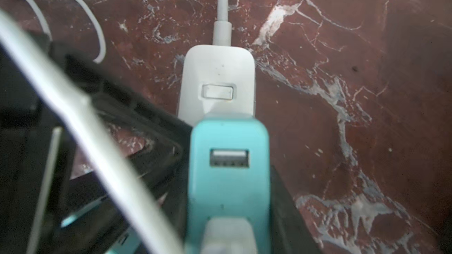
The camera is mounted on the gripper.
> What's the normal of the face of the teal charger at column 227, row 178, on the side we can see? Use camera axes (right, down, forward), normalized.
[-0.01, 0.05, -1.00]
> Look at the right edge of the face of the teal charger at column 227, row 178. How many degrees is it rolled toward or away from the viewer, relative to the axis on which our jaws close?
Toward by 1°.
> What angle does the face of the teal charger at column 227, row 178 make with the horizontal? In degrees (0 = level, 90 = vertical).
4°.
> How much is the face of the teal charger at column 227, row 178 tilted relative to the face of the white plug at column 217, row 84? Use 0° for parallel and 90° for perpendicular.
3°.
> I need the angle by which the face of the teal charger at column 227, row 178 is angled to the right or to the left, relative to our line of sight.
0°.
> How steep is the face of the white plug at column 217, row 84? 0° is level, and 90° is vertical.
5°.
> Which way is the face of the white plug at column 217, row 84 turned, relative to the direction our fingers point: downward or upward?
Up.
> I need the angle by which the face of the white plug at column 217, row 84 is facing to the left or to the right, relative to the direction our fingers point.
Left by 2°.
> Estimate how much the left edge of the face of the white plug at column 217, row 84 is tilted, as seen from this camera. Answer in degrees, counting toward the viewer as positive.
-3
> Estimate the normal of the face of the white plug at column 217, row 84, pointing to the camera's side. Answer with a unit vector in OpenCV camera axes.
[-0.02, 0.09, -1.00]
